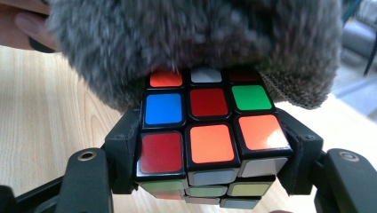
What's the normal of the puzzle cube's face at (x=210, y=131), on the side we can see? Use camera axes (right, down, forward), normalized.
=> [-0.06, -0.54, -0.84]
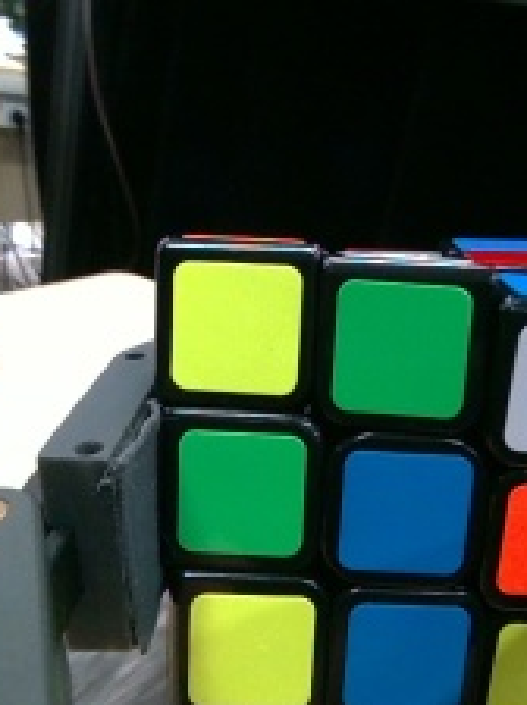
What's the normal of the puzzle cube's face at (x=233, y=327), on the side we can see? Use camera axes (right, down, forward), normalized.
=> [-0.10, 0.19, -0.98]
